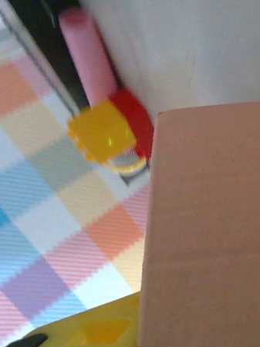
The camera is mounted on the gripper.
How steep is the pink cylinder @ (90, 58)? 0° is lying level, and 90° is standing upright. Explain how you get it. Ends: lower (106, 103); upper (70, 8)
Axis, upper to lower (right, down, forward): x=0.20, y=0.55, z=0.81
Up: x=-0.82, y=0.58, z=-0.05
Result: 6 degrees
